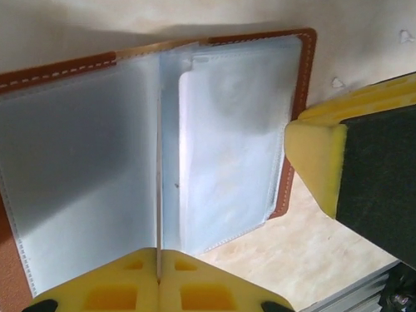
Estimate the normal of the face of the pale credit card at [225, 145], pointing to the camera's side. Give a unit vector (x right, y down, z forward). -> x=0.59, y=0.42, z=-0.69
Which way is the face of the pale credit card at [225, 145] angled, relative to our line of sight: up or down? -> down
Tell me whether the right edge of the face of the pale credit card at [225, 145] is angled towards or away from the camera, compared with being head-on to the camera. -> away
